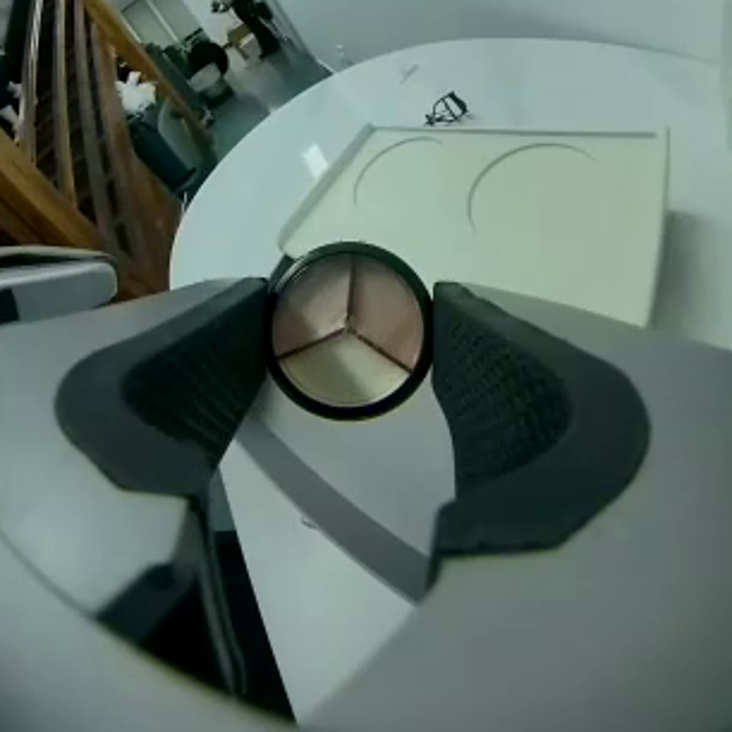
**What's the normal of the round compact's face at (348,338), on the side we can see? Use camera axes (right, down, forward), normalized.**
[0.05, 0.23, -0.97]

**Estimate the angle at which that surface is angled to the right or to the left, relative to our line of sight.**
0°.

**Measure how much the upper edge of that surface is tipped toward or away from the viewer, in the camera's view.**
10° toward.

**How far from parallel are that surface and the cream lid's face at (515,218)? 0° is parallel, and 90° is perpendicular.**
46°.

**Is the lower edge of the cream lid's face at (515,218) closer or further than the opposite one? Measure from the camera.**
Closer.

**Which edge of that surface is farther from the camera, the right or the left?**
Left.

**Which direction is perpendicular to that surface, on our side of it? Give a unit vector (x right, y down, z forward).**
[-0.48, -0.30, -0.82]

